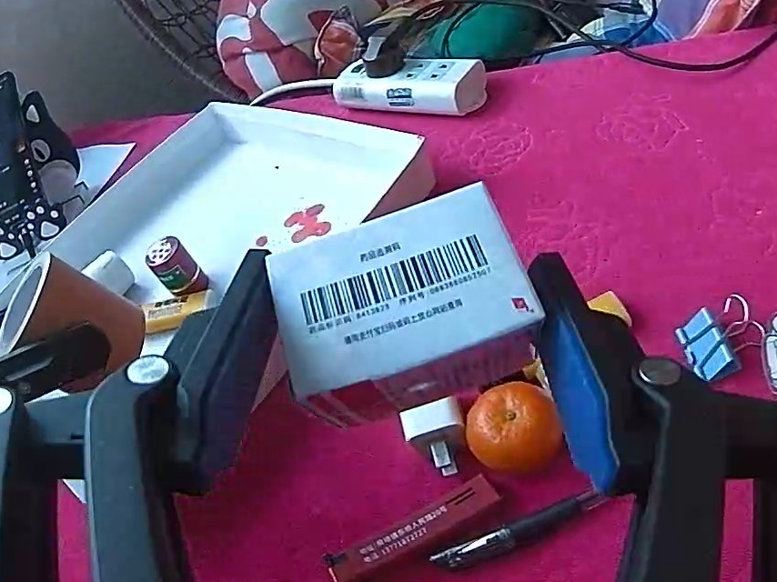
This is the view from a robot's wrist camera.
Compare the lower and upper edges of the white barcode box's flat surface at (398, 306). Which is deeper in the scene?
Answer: upper
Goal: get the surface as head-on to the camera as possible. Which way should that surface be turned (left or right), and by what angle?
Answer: turn it 10 degrees right
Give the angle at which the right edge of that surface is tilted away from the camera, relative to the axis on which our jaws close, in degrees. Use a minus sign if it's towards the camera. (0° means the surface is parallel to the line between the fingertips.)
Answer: -9
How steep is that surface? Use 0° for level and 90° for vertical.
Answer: 20 degrees
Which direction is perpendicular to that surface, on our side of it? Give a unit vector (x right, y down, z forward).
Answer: (-0.18, -0.36, -0.92)
